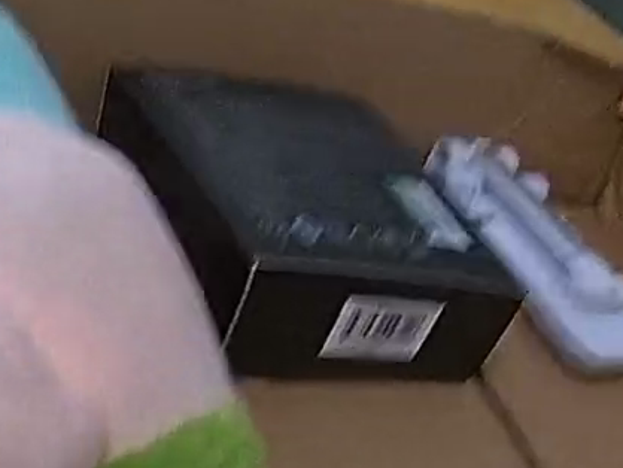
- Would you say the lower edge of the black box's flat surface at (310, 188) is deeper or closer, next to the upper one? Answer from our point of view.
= Closer.
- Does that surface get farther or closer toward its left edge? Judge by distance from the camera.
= Closer.
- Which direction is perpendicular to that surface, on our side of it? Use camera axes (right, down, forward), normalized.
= x=0.35, y=-0.78, z=-0.51
